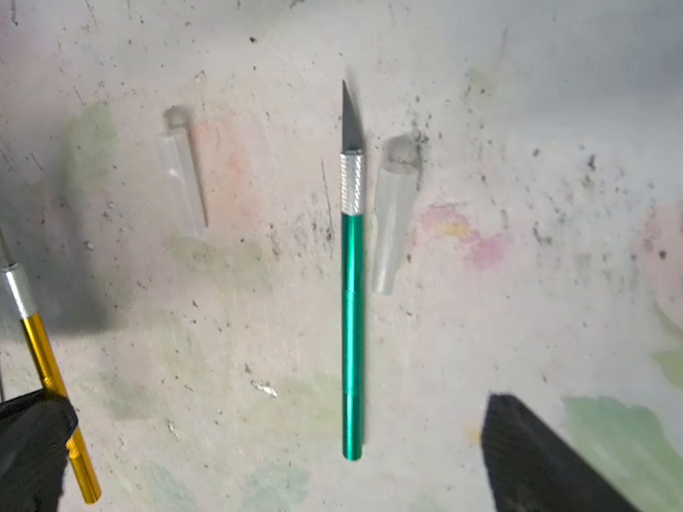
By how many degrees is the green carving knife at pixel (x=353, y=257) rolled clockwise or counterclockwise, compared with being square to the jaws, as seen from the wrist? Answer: 3° counterclockwise
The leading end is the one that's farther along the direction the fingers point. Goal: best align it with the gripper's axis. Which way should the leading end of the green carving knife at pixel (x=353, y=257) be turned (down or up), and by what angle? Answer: turn it 75° down
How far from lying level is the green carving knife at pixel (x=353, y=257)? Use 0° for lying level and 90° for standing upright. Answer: 1°
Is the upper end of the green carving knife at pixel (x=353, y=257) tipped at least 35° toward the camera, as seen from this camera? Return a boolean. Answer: false
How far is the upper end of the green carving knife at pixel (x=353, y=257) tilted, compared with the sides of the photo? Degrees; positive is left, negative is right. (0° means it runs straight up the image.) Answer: 0
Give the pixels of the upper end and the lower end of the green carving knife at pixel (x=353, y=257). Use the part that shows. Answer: (x=352, y=82) and (x=353, y=461)
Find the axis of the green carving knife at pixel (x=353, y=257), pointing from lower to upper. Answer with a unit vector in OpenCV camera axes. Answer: [0.01, -0.91, -0.40]
